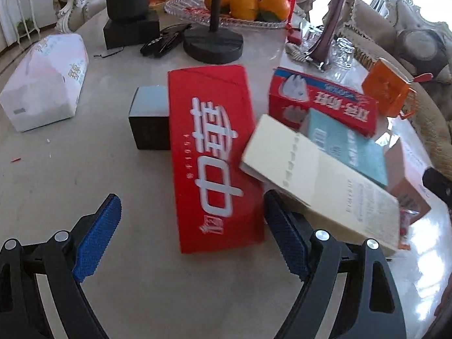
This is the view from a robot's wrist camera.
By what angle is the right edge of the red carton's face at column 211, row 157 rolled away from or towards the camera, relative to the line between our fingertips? away by 1 deg
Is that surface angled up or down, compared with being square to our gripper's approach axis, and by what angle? up by 25 deg
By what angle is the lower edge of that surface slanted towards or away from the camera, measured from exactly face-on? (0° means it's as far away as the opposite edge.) towards by 5 deg
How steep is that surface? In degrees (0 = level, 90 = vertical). 30 deg
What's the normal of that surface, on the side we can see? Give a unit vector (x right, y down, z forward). (0.21, -0.04, -0.98)
